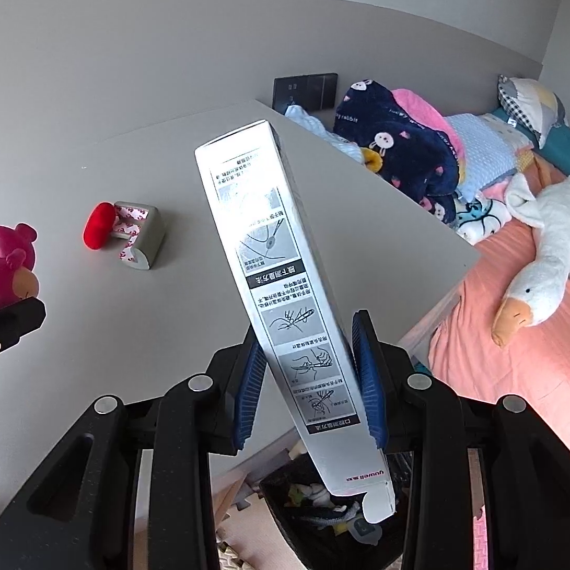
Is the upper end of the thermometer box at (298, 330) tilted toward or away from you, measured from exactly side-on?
Toward me.
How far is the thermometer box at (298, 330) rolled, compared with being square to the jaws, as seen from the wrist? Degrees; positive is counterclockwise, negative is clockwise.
18
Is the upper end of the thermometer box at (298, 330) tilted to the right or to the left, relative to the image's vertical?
To the left.
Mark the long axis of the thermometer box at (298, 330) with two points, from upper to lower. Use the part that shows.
(234, 128) and (372, 524)
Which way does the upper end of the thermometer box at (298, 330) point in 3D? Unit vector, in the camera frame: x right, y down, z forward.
(-0.31, -0.94, -0.14)
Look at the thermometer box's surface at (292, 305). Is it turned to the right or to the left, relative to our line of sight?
To the left.
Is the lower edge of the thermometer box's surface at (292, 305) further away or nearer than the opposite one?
Further away.
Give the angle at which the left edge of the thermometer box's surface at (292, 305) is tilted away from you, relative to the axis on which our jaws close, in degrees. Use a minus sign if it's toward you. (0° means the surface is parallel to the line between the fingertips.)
5
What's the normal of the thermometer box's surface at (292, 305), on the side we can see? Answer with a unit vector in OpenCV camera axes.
(-0.16, 0.19, -0.97)
